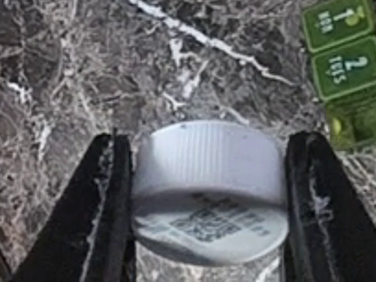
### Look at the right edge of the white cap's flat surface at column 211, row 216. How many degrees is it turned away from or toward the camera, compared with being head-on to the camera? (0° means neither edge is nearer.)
3° toward

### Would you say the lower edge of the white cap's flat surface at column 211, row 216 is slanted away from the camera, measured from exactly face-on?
yes

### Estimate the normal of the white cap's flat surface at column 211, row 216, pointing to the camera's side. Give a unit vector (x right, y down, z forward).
x=-0.06, y=0.76, z=-0.64

